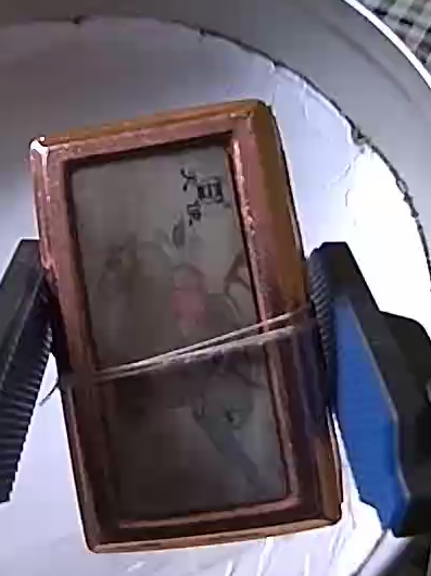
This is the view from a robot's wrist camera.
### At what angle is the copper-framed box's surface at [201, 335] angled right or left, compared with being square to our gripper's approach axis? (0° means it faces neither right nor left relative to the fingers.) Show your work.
Normal (right, down, forward): (-0.07, -0.04, -1.00)
Fingers: (-0.05, -0.53, 0.84)
Result: left by 9 deg

